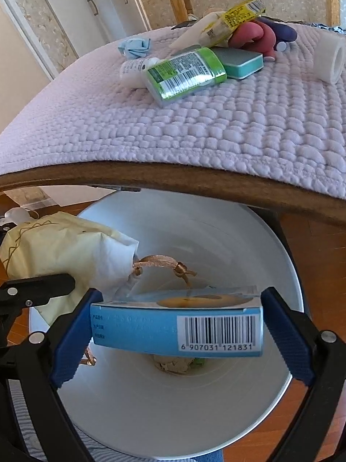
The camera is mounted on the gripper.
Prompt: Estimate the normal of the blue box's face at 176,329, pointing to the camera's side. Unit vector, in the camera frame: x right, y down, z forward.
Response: [-0.22, -0.17, -0.96]

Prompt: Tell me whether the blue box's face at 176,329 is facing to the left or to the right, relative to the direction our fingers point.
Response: left

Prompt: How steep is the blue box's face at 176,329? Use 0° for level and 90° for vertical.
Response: 17 deg

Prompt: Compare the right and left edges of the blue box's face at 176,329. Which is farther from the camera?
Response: left

